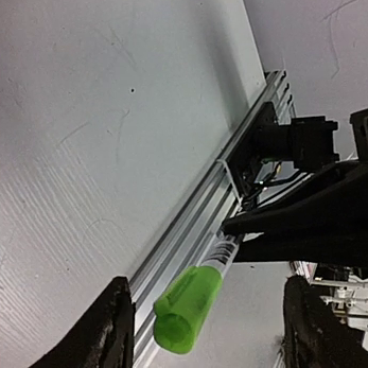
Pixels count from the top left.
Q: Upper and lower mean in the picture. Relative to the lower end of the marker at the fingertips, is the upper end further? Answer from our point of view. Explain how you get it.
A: Ends: upper (233,234); lower (159,346)
Axis, lower to upper (right, down, forward): (0.29, -0.13, 0.95)
Result: yep
